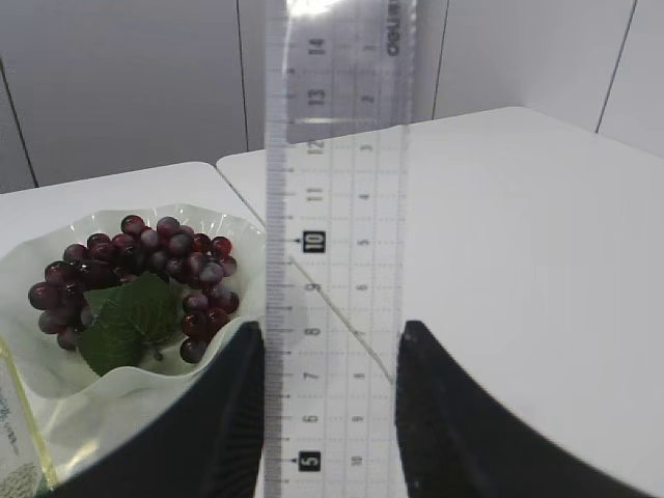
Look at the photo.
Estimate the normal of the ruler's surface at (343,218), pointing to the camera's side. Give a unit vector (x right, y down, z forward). [0.01, 0.15, -0.99]
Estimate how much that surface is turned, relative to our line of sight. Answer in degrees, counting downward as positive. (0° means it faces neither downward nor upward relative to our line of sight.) 5
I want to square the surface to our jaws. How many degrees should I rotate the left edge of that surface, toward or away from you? turn it toward me by 1°
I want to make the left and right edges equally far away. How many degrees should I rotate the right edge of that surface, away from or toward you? turn it toward me by 2°
